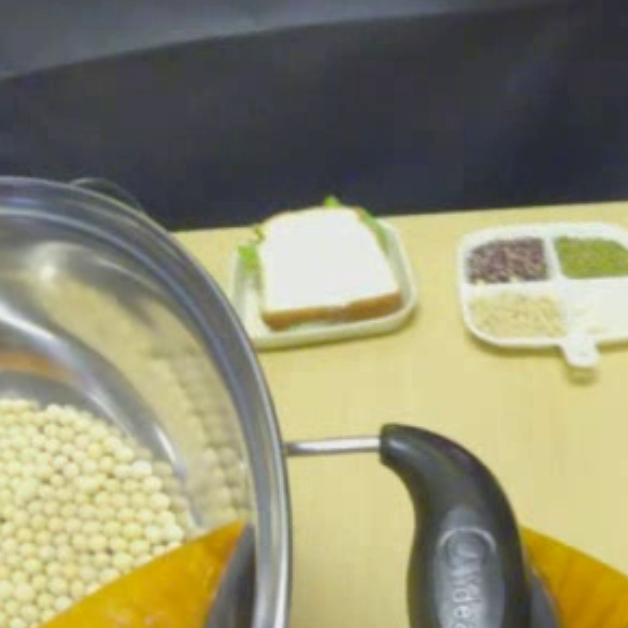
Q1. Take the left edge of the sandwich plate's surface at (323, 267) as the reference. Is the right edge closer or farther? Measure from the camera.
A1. Closer.

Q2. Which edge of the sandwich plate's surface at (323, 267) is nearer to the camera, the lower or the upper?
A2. Lower.

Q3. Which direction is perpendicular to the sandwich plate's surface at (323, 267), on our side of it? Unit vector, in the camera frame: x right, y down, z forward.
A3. (-0.12, -0.72, -0.69)

